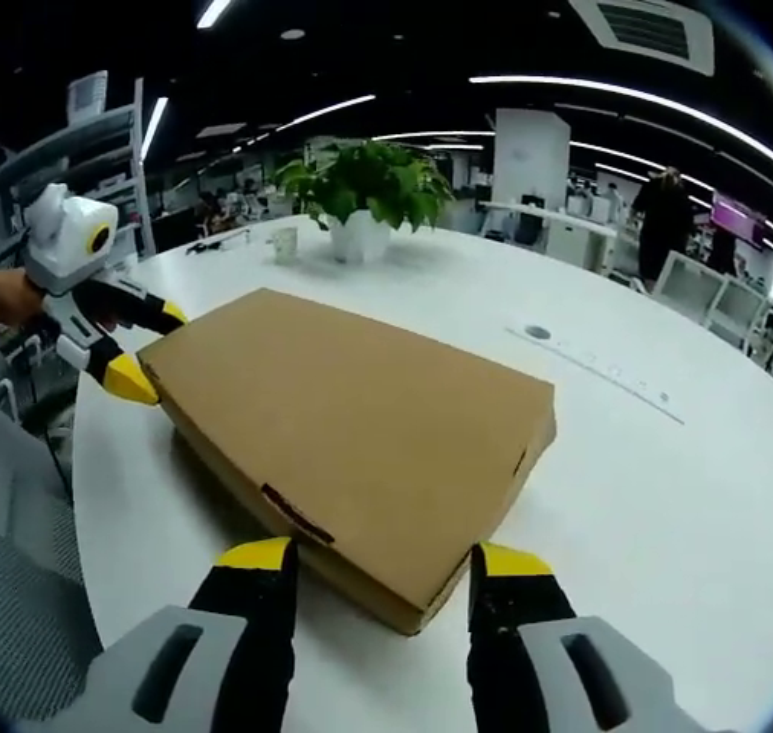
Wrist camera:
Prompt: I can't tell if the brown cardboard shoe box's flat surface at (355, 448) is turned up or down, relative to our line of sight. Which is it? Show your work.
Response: Normal (right, down, forward): [-0.03, -0.83, -0.56]
Result: up

